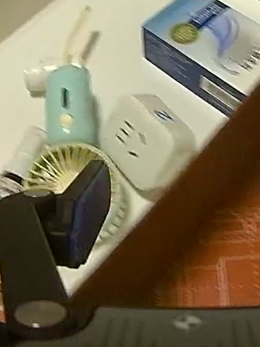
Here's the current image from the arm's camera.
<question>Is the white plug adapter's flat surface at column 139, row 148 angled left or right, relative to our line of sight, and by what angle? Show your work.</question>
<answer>Normal (right, down, forward): [-0.62, 0.12, -0.77]
Result: left by 37°</answer>
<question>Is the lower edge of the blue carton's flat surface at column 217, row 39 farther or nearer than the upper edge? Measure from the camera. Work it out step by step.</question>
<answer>Normal (right, down, forward): [-0.08, -0.44, -0.89]
Result: nearer</answer>
